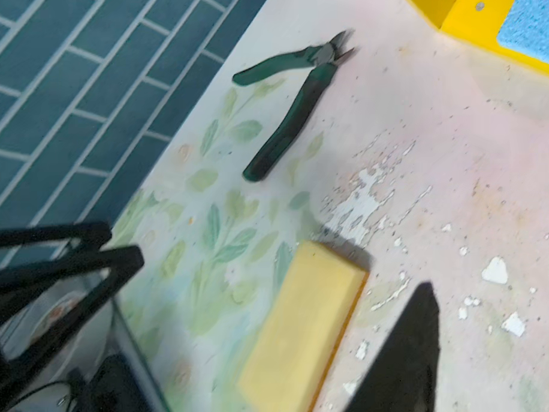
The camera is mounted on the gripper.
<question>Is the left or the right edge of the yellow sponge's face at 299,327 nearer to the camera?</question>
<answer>Right</answer>
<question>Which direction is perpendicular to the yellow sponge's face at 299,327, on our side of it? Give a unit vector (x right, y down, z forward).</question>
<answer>(-0.74, -0.19, -0.65)</answer>
